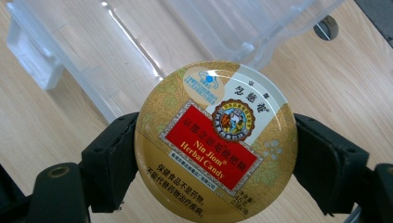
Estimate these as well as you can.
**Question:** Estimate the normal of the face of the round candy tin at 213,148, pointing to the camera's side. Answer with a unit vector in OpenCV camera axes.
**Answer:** (0.00, 0.00, -1.00)

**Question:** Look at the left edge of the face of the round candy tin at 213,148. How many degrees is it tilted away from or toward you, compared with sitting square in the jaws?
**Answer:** 0 degrees

